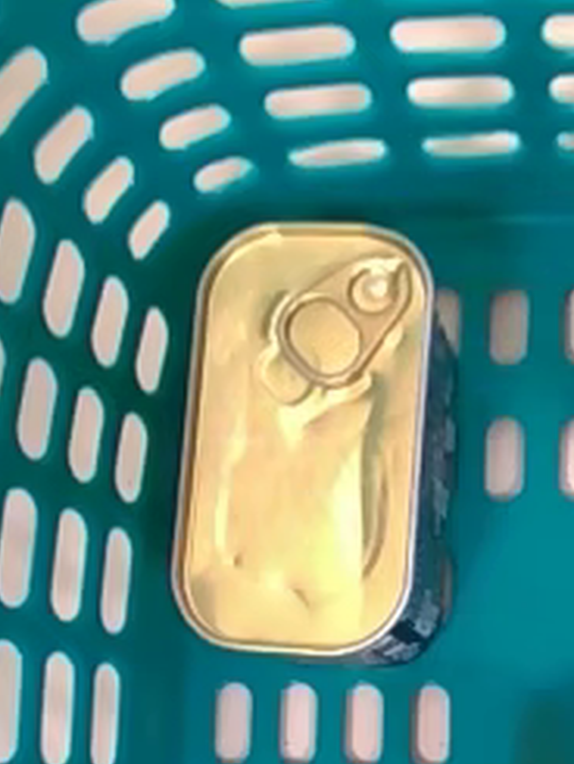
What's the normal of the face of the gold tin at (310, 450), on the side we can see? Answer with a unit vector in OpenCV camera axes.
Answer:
(-0.29, -0.35, -0.89)
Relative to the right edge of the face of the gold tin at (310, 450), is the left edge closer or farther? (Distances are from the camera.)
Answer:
Farther
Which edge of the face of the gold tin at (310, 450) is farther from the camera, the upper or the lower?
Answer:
Upper
